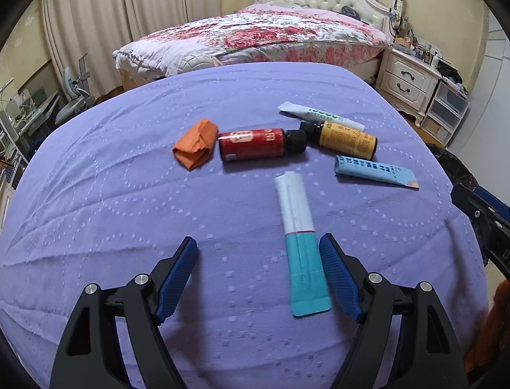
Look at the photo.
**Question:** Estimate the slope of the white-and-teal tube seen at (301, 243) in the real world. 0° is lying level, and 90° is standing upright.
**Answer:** 4 degrees

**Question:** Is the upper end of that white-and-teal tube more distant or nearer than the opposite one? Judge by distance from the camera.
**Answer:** more distant

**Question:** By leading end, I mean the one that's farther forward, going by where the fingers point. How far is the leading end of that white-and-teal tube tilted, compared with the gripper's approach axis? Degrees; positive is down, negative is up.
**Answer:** -44

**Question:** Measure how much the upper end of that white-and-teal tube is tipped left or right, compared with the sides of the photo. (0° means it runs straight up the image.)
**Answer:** 9 degrees left

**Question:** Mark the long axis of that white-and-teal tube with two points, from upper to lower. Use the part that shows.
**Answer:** (288, 171) and (311, 315)

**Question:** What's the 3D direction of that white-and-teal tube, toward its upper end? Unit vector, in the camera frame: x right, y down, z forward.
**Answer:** [-0.07, -0.87, 0.49]

